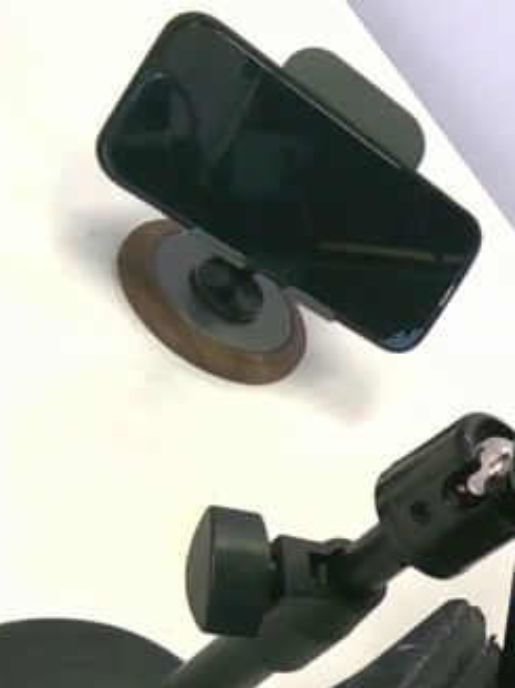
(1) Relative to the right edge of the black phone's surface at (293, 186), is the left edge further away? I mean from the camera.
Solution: nope
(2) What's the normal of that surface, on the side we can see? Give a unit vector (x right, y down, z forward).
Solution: [0.13, 0.20, -0.97]
